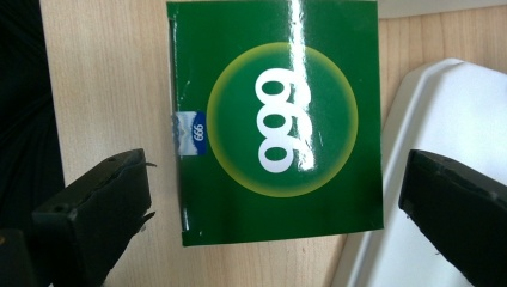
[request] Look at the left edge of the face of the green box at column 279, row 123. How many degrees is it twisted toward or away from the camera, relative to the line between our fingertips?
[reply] Toward by 3 degrees
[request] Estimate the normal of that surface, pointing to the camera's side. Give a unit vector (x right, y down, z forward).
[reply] x=0.07, y=0.04, z=-1.00
